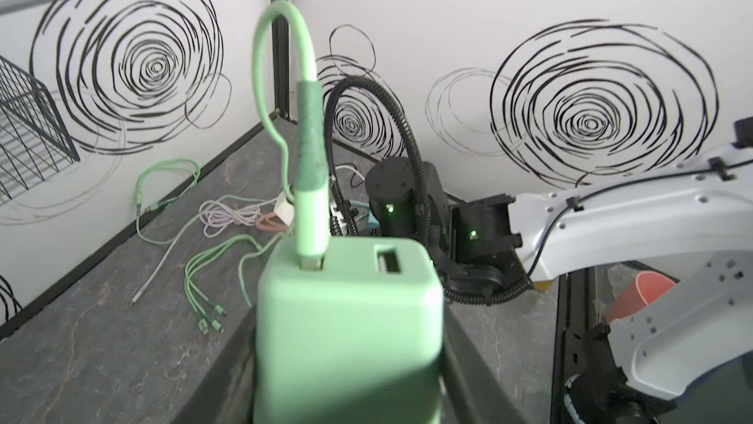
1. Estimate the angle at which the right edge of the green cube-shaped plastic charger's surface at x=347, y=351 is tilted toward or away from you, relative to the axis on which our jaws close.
1 deg toward
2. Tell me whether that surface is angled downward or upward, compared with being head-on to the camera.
down
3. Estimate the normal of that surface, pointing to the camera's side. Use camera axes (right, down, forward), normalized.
[0.07, 0.33, -0.94]
